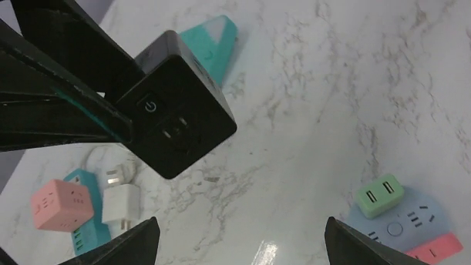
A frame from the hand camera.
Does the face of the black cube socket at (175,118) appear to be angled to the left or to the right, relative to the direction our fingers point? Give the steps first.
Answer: Normal (right, down, forward): (0.19, 0.45, -0.87)
Fingers: (0.02, -0.64, 0.77)
Result: right
